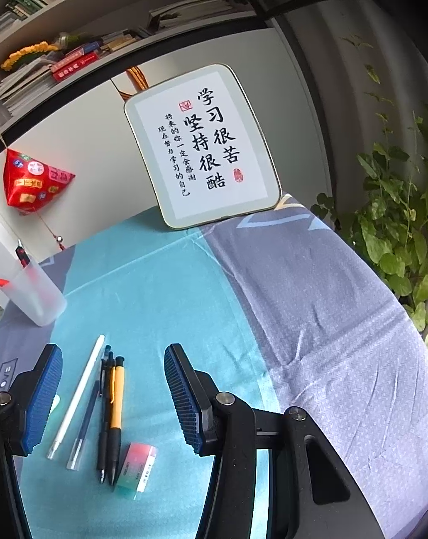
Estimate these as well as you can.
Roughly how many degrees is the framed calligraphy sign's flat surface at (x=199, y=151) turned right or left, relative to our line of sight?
12° left
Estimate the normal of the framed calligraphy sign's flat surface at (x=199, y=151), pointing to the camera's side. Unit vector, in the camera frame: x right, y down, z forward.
[-0.17, 0.29, -0.94]
